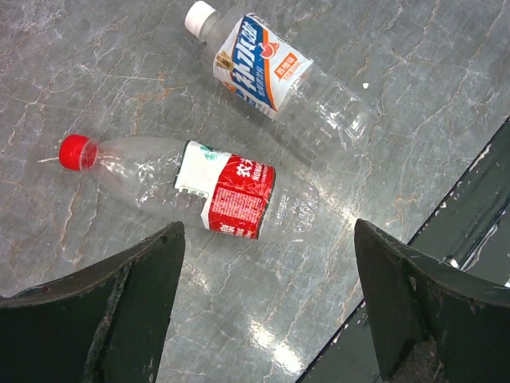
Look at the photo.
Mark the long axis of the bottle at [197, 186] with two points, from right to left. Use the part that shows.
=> [313, 222] and [61, 145]
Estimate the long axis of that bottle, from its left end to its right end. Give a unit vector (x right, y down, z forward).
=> (0.96, 0.29, -0.03)
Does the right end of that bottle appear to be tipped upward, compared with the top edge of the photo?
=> no
